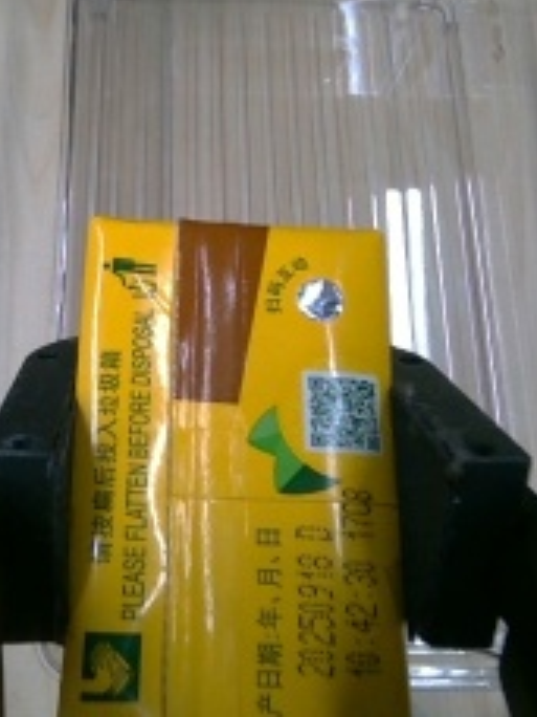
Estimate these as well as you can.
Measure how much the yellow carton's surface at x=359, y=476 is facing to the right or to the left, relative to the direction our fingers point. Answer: right by 3°
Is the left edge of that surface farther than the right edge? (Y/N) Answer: N
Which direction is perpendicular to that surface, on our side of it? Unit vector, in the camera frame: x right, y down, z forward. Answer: x=0.21, y=-0.18, z=-0.96
